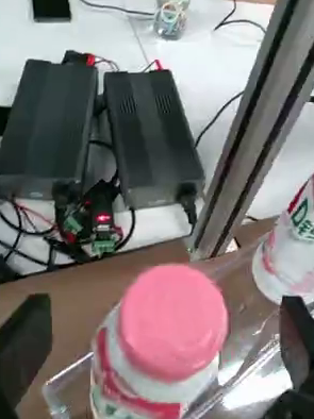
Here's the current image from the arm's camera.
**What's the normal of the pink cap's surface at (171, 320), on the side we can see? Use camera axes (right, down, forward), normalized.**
(0.12, -0.47, -0.87)

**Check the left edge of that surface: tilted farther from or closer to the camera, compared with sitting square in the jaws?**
Closer to the camera

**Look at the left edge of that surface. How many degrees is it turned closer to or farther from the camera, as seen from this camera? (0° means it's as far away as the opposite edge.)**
Closer to the camera by 9°

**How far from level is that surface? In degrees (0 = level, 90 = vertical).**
3°

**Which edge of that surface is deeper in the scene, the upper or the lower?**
The upper edge

